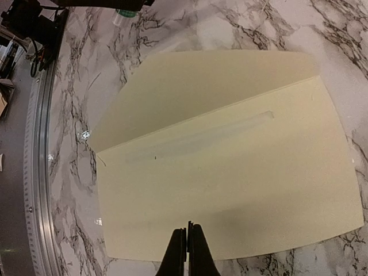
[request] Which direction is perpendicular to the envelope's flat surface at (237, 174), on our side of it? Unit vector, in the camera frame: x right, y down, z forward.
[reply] (-0.42, -0.20, -0.88)
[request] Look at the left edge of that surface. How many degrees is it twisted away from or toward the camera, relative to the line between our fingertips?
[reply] away by 26 degrees
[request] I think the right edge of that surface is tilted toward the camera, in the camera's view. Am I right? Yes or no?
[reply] yes
